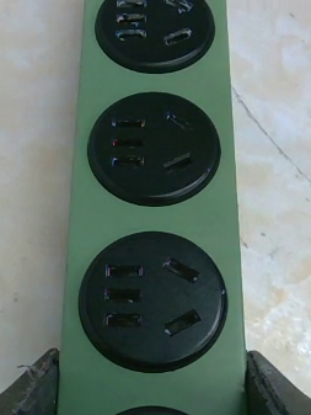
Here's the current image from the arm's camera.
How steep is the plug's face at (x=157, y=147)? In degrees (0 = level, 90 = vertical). 7 deg
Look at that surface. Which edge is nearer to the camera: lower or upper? Lower
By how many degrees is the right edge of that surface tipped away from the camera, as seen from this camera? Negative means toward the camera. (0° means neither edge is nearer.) 0
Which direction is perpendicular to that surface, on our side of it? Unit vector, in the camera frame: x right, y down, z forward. (0.00, -0.50, -0.87)
